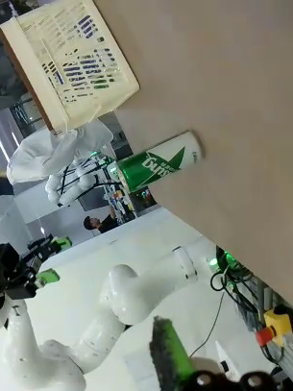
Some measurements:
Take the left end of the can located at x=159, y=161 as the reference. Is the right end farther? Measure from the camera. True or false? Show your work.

Ends: right x=199, y=144; left x=120, y=180
Axis, left to right (right, down, forward): x=0.90, y=-0.42, z=0.10
Result: True.

